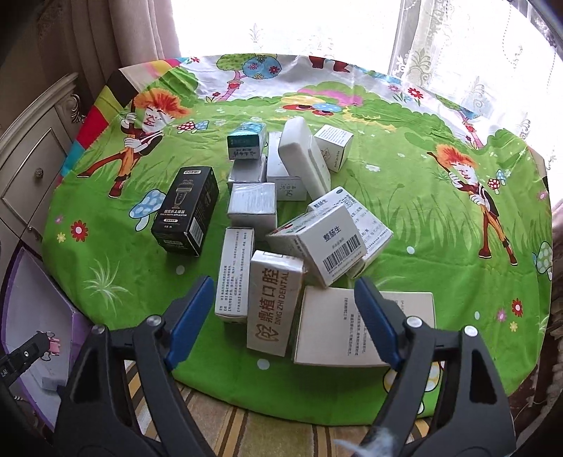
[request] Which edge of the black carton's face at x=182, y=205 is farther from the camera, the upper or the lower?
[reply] upper
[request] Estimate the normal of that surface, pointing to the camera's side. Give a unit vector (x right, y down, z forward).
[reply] (-0.01, -0.55, -0.84)
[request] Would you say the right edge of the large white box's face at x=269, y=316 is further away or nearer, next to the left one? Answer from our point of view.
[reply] nearer
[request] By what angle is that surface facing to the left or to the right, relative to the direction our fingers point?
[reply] 23 degrees left
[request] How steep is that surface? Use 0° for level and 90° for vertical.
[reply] 50 degrees
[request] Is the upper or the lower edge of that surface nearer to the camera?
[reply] upper
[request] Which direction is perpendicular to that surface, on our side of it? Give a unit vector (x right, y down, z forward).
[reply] (-0.40, 0.20, -0.89)
